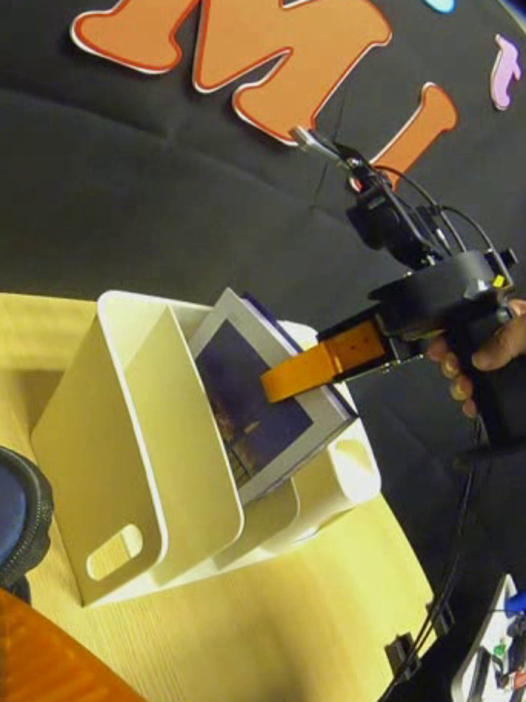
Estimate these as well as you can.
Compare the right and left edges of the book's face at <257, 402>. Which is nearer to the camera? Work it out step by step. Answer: Normal (right, down, forward): x=-0.63, y=-0.12, z=-0.77
Result: The right edge.
